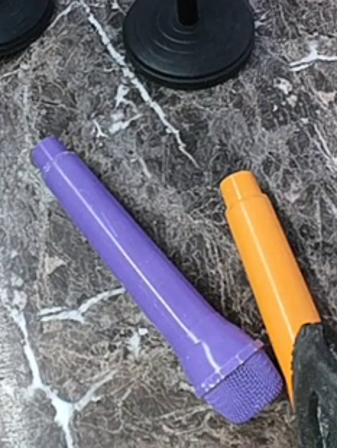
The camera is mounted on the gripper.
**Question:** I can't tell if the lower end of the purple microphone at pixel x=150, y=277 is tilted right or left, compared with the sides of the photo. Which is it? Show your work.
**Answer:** Ends: lower x=263, y=408; upper x=42, y=141
Result: Right.

